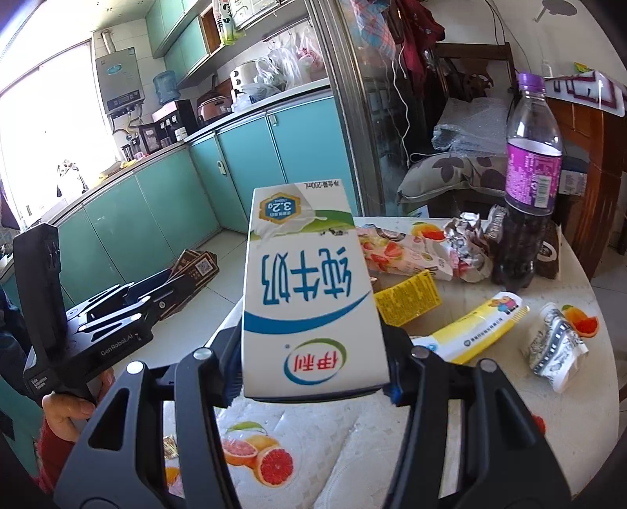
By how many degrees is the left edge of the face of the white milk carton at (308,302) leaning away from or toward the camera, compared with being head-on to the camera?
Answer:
5° away
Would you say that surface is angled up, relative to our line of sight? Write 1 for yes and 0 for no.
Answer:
1
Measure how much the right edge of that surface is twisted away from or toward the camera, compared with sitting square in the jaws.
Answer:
4° toward
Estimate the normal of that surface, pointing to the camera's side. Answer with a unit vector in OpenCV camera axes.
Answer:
(-0.06, -0.55, -0.83)
